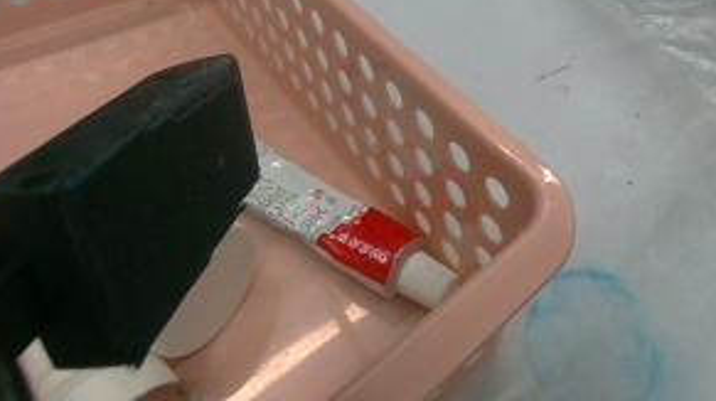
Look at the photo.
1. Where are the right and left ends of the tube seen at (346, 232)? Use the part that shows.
(449, 297) and (238, 164)
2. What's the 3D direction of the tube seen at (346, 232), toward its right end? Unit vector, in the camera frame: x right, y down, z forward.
[0.75, 0.47, -0.46]
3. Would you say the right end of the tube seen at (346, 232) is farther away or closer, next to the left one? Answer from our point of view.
closer
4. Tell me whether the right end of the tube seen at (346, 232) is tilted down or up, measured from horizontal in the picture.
down
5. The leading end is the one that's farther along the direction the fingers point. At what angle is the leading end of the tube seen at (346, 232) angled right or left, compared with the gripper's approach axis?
62 degrees left
